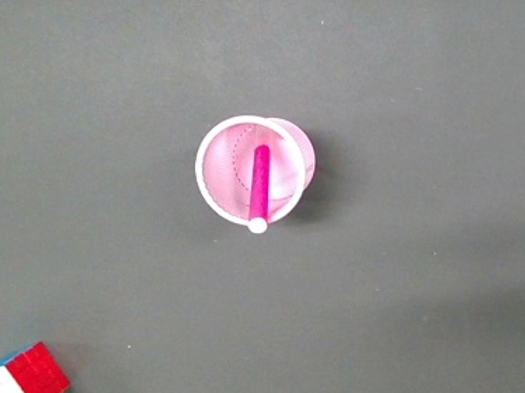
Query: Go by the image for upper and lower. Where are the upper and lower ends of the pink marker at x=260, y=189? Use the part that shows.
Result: x=262, y=144 and x=257, y=233
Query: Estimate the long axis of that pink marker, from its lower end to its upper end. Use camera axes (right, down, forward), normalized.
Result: [0.04, -0.70, 0.71]
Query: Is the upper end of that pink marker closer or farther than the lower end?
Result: Farther
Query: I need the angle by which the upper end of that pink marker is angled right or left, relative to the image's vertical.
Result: 3 degrees right
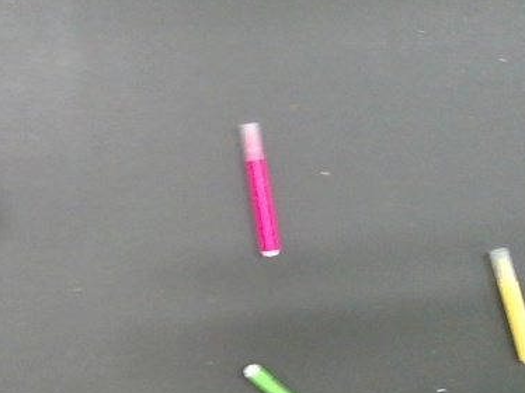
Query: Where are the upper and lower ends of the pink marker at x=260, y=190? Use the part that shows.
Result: x=249, y=123 and x=271, y=256
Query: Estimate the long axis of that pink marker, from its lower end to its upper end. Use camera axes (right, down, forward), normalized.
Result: [-0.17, -0.98, -0.11]
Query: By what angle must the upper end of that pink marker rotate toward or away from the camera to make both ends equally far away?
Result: Turn it 6 degrees away from the camera
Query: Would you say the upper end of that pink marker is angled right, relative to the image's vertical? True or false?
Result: False
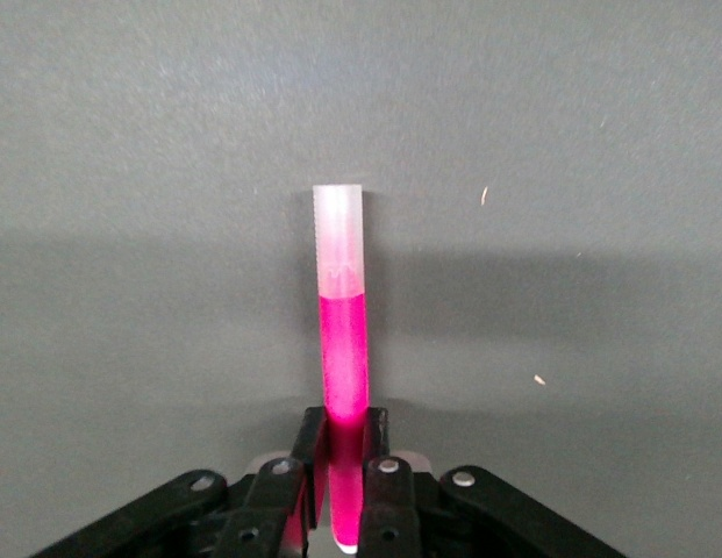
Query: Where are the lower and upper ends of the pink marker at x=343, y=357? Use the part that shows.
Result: x=347, y=550 and x=339, y=185
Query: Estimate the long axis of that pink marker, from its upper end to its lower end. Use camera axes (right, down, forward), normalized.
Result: [0.01, 0.98, 0.18]
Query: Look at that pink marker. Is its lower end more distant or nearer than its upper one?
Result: More distant
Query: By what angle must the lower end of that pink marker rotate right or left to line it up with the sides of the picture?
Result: Turn it 1 degree left
